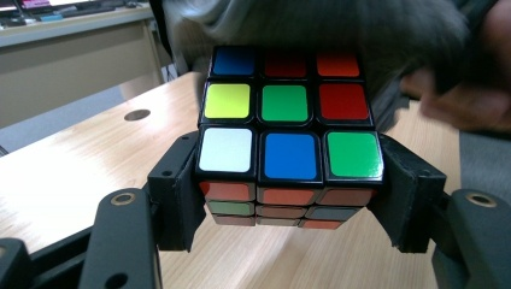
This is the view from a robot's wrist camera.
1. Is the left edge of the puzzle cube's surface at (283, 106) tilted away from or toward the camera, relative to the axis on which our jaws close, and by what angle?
away from the camera by 1 degree
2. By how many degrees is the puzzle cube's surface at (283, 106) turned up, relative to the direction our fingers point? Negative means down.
41
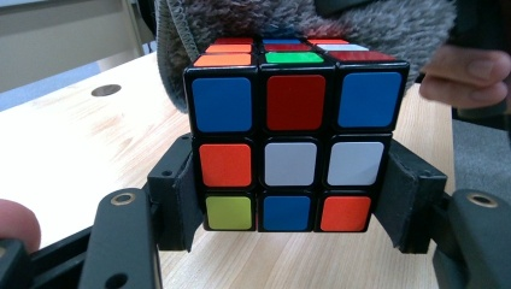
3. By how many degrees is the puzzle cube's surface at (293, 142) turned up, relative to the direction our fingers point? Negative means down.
-9
